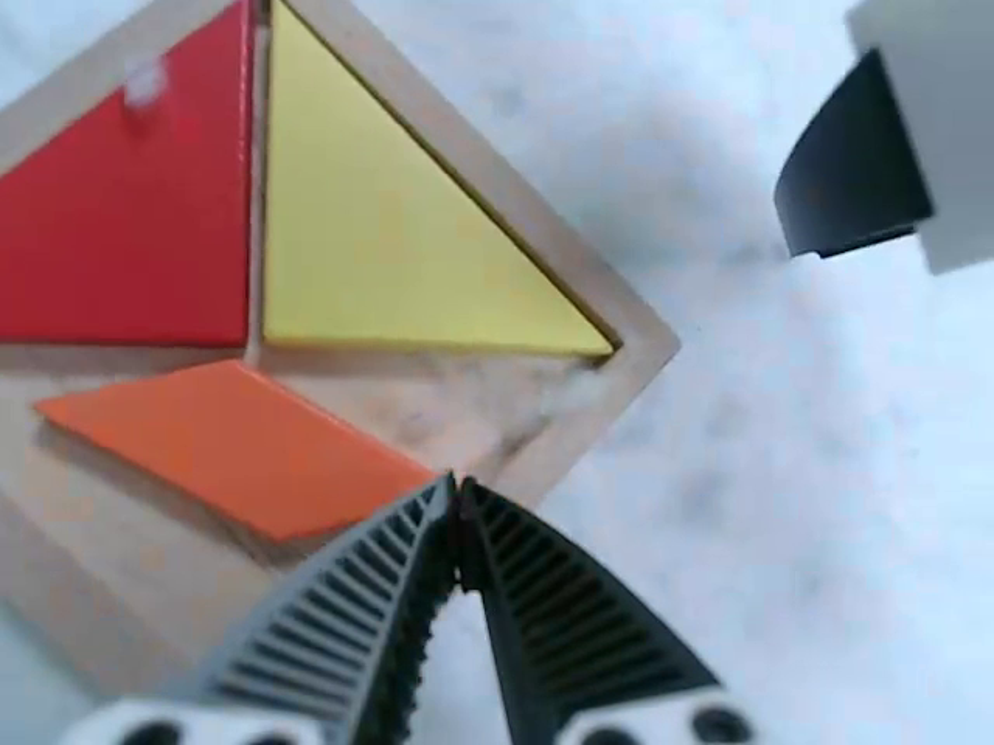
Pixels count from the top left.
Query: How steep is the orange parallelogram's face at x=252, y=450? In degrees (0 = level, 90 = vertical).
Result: 2 degrees
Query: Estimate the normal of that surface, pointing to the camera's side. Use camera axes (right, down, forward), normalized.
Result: x=0.19, y=-0.09, z=-0.98
